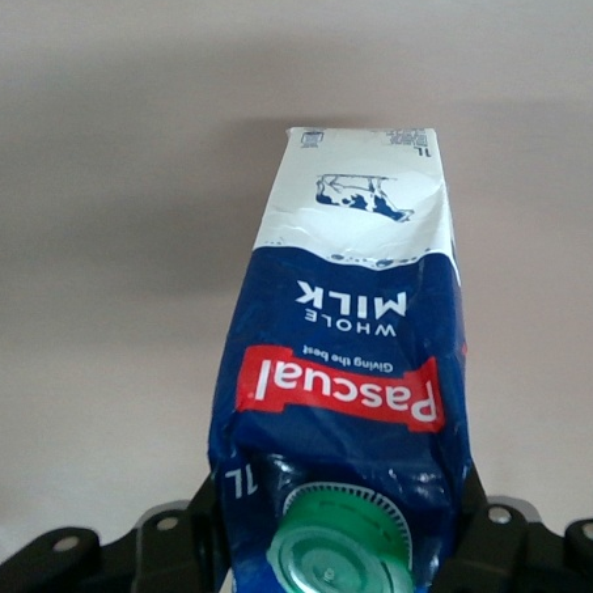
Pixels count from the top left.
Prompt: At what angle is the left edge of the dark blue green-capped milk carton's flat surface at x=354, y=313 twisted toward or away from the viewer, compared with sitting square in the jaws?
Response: Toward the viewer by 5 degrees.

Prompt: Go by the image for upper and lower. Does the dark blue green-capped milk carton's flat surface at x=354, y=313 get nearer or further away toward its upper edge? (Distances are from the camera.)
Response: Further away.

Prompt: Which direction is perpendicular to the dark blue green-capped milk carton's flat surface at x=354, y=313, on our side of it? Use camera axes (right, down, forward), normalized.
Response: [-0.02, -0.75, -0.66]

